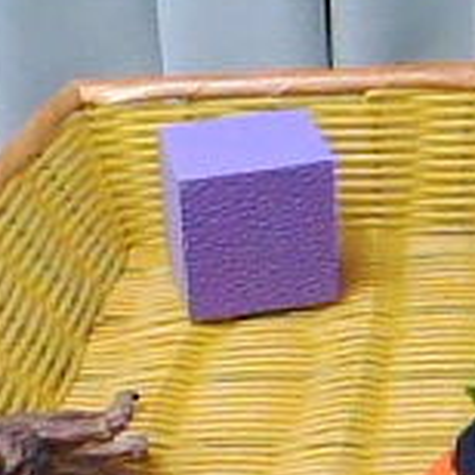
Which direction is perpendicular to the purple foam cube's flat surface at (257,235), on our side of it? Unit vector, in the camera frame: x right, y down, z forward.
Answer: (0.19, 0.42, -0.89)
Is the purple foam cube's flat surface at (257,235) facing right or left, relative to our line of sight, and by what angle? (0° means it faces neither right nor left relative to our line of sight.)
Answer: 13 degrees right
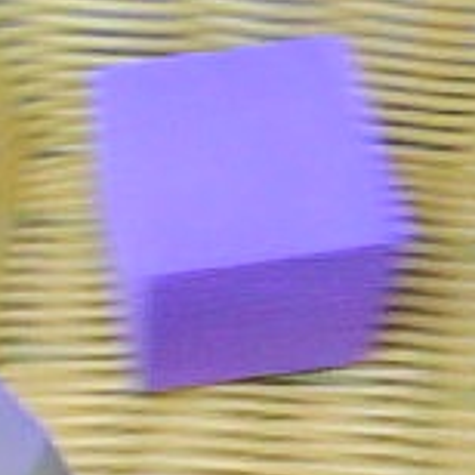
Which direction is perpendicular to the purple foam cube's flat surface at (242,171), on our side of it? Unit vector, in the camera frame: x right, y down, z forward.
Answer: (0.10, -0.53, -0.84)
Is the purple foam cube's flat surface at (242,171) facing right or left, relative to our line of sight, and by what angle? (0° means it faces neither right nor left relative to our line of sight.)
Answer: 7 degrees right
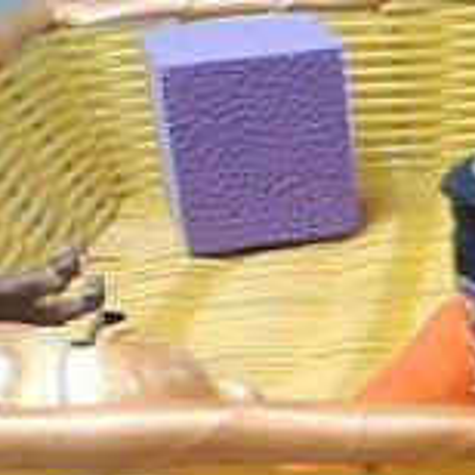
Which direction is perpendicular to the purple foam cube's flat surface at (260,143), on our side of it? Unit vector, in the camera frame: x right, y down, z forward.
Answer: (0.17, 0.30, -0.94)
